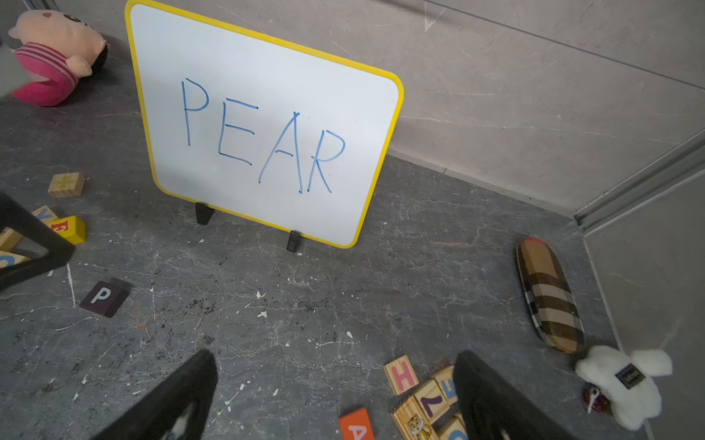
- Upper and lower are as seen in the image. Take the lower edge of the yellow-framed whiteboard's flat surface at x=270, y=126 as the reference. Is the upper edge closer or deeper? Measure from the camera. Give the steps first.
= Normal (right, down, forward): [-0.11, 0.50, -0.86]
Result: closer
